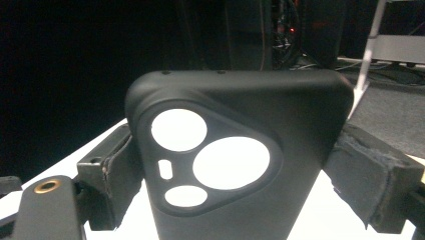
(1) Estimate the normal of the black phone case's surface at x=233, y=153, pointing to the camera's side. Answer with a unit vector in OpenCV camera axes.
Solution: (0.08, 0.46, -0.88)
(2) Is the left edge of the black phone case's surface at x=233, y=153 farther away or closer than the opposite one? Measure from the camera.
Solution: Closer.
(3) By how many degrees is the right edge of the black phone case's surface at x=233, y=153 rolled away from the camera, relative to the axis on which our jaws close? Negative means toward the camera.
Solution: 4
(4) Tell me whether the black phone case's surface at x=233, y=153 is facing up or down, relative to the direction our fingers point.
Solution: Down.
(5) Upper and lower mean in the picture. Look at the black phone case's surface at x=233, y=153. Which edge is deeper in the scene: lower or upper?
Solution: The lower edge.
